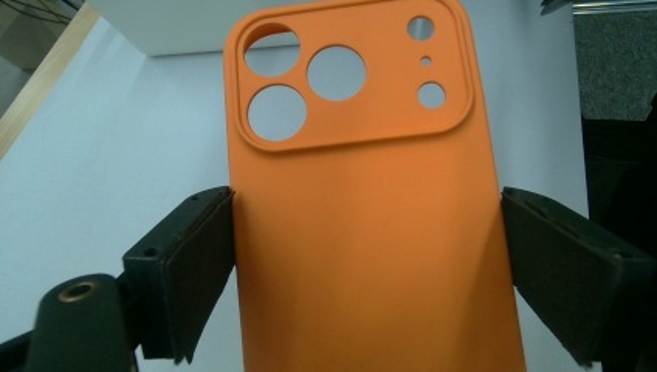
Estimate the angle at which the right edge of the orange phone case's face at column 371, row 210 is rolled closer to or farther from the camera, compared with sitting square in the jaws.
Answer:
Closer by 4 deg.
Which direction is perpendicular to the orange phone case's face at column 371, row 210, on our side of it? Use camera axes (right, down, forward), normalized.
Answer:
x=-0.07, y=-0.09, z=-0.99
